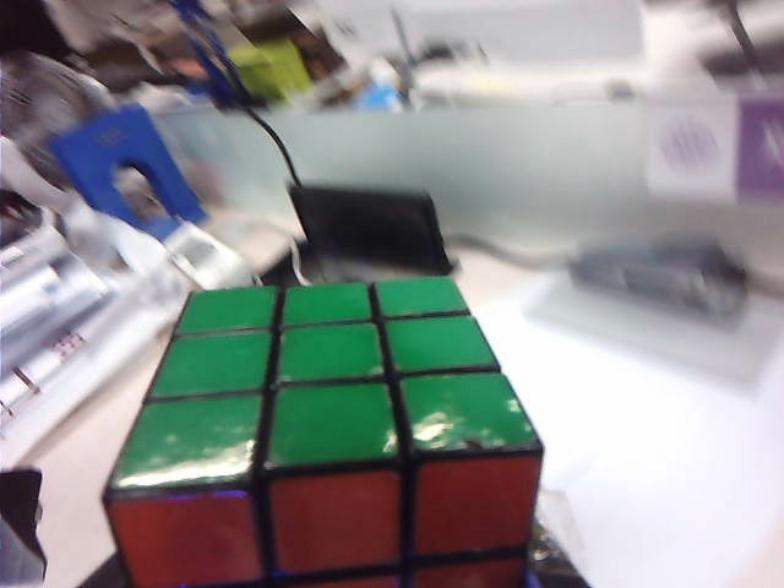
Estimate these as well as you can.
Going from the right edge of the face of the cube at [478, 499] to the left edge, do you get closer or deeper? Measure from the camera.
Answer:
closer
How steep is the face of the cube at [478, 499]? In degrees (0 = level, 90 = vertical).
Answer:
79°
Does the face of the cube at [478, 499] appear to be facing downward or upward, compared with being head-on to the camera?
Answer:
down
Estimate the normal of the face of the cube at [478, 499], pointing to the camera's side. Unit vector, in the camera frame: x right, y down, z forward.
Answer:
[0.16, 0.39, -0.91]
